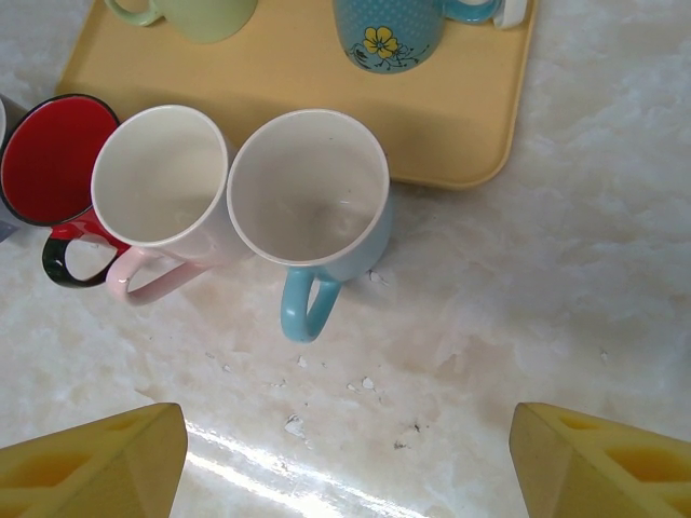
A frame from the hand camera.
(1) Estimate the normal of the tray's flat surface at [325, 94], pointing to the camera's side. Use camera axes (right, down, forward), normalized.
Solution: [-0.16, -0.23, -0.96]
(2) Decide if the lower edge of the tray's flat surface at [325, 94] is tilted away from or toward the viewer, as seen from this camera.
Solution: Toward.
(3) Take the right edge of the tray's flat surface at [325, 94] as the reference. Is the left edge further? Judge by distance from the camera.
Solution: Yes.
